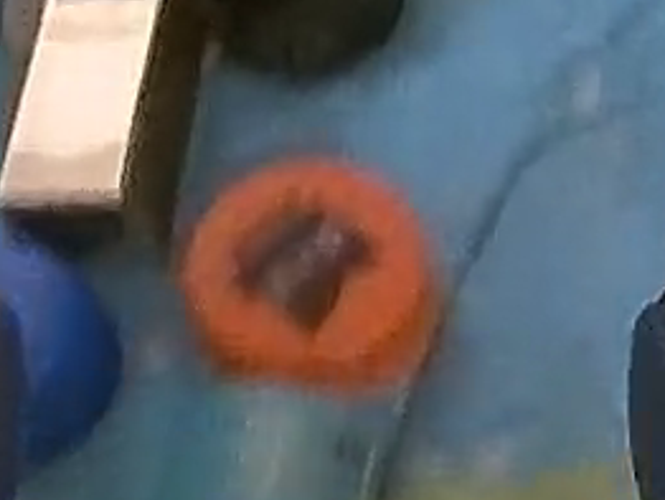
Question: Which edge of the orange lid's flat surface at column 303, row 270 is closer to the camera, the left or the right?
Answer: right

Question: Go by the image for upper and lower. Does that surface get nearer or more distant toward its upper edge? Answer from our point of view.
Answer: more distant

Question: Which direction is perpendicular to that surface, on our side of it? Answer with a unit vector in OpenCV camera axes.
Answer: (-0.16, -0.51, -0.84)

